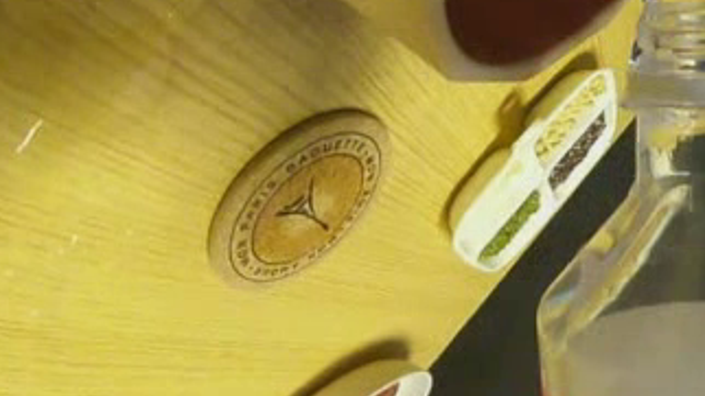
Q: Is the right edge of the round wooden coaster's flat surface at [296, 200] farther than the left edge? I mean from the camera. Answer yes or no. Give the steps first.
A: Normal (right, down, forward): x=0.67, y=0.49, z=-0.55
Result: Yes
